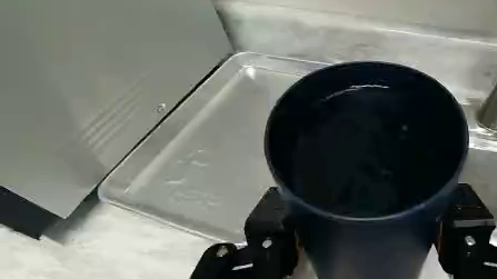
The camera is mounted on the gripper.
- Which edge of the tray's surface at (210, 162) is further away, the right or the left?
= Left
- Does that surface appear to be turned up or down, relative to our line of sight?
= Up
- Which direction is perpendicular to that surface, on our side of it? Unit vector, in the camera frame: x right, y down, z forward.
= [-0.33, -0.64, -0.70]
